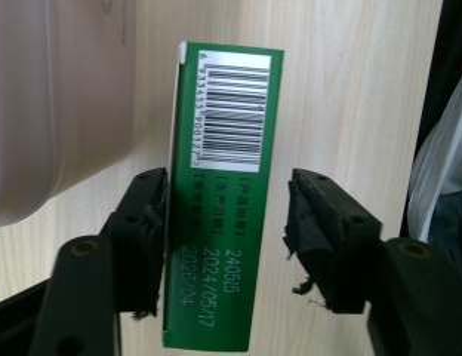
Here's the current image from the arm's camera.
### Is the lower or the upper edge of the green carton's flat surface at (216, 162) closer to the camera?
upper

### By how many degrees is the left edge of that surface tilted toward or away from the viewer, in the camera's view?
0 deg

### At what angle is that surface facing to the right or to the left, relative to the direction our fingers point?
left by 3 deg

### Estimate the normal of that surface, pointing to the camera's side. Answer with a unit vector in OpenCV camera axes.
[0.04, 0.20, -0.98]

